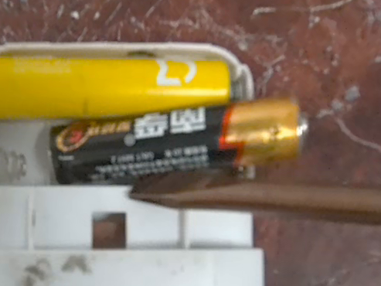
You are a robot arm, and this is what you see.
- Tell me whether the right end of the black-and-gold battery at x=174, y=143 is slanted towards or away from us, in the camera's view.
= towards
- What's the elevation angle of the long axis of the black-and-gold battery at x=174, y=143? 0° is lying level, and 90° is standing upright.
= 5°
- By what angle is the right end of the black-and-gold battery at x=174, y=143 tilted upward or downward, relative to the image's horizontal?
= 5° up
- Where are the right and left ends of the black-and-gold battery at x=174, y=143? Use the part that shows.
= x=306, y=131 and x=50, y=155
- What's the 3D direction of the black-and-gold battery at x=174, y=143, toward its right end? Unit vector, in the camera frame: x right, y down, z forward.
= [0.99, -0.08, -0.14]
